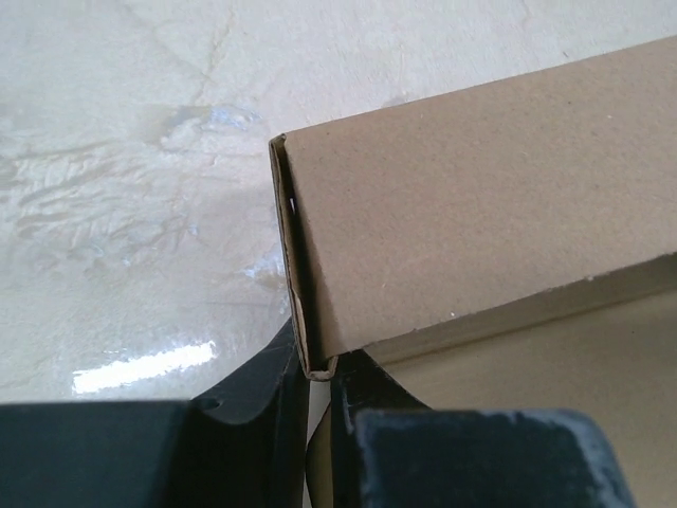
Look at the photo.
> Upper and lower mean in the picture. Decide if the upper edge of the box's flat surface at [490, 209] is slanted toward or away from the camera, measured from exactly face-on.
away
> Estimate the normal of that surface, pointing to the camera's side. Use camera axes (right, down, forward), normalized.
(-0.02, -0.36, -0.93)
